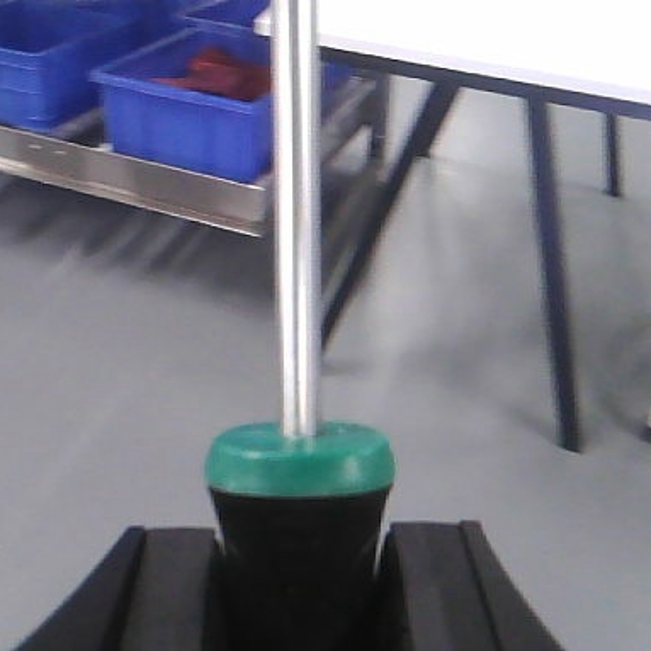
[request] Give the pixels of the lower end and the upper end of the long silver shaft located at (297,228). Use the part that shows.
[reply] (300,436) and (293,0)
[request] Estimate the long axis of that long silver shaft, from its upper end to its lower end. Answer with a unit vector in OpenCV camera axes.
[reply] [0.01, 1.00, 0.04]
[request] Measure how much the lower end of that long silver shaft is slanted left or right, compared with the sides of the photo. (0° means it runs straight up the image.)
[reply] right by 1 deg
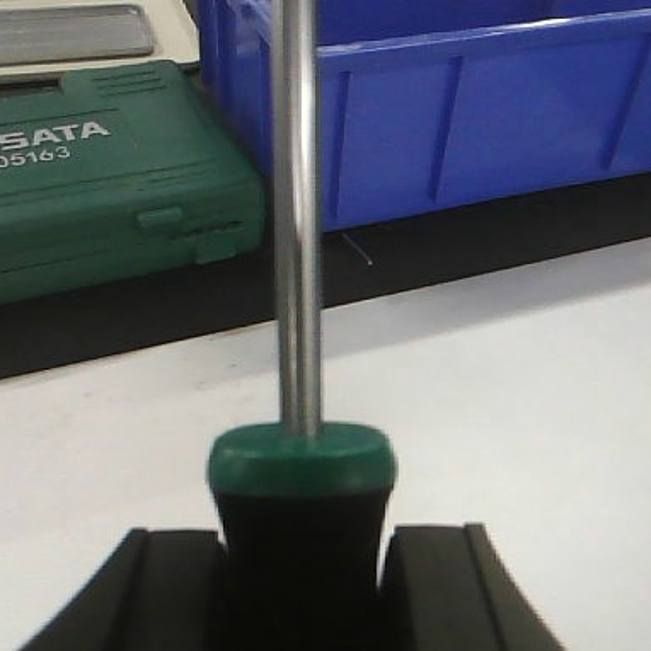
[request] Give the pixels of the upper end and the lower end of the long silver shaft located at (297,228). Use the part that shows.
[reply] (292,0) and (302,435)
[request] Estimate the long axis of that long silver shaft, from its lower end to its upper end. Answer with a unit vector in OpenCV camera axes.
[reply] [-0.02, -0.99, 0.12]
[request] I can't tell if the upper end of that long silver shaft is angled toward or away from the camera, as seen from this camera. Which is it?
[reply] away from the camera
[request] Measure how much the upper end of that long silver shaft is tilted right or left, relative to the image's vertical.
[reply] left by 1 deg
